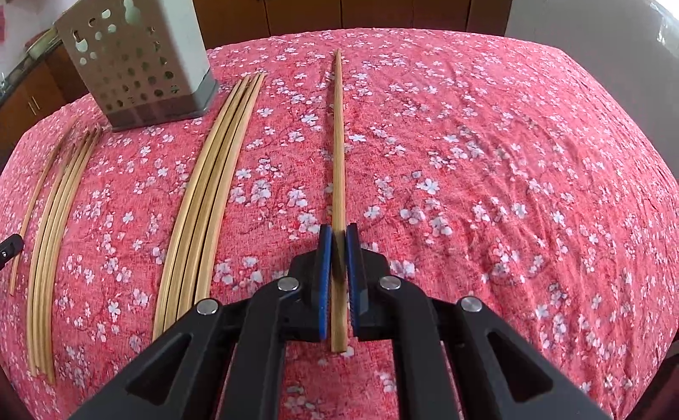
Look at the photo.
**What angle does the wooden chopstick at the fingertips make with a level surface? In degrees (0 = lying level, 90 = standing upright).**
1°.

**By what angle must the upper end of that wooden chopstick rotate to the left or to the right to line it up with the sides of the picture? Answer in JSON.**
{"turn": "none", "degrees": 0}

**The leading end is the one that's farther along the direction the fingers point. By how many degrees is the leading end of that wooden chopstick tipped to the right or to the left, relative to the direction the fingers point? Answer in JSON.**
{"direction": "none", "degrees": 0}

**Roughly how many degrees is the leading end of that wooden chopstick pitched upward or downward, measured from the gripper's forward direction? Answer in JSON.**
{"direction": "up", "degrees": 34}

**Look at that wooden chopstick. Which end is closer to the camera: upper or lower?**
The lower end.

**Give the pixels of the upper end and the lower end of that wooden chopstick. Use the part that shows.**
x=338, y=49 and x=339, y=352

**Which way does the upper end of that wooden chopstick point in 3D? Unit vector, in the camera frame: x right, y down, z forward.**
(0.00, -0.85, 0.52)

